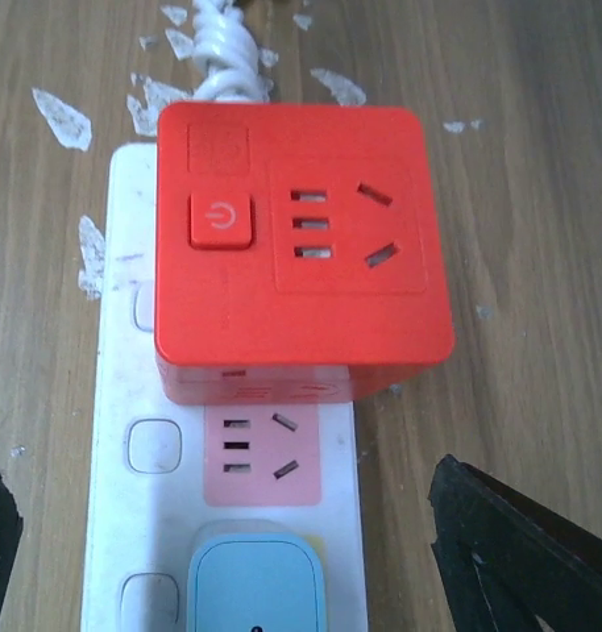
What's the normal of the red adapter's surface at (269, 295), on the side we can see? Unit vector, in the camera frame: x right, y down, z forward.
x=0.21, y=-0.27, z=-0.94

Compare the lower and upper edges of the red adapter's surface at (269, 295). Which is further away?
Upper

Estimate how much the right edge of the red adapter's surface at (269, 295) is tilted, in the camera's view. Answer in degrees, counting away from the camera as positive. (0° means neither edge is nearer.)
9

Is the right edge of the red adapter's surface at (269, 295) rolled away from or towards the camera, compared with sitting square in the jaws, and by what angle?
4° away

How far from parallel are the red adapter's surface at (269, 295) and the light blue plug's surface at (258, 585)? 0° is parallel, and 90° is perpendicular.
2°

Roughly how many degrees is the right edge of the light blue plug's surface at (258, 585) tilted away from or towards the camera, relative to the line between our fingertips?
3° away

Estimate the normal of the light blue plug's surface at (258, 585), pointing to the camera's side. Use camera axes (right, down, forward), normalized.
x=0.19, y=-0.30, z=-0.93

